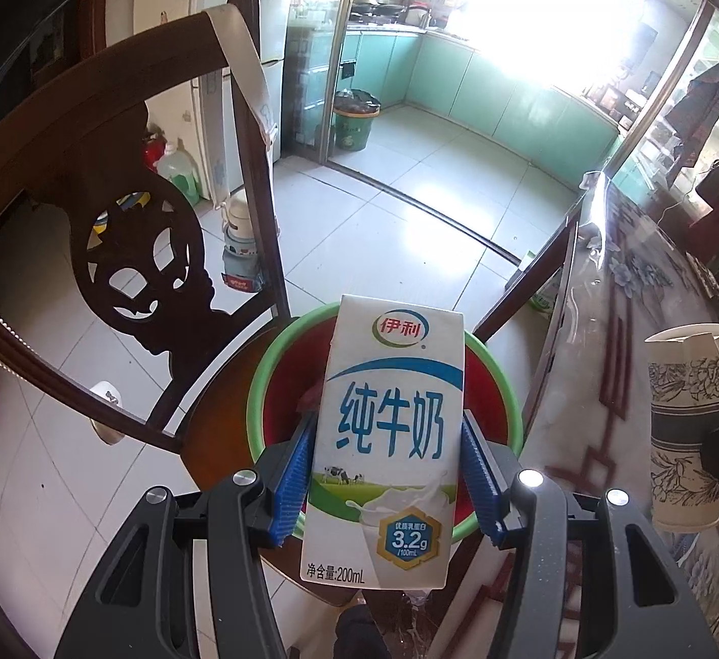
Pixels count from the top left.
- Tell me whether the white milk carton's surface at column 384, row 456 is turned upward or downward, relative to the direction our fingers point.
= Upward
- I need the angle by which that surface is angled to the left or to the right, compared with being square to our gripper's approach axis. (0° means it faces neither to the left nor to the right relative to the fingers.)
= To the right by 8°
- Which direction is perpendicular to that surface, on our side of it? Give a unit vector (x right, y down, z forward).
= [0.04, -0.41, -0.91]
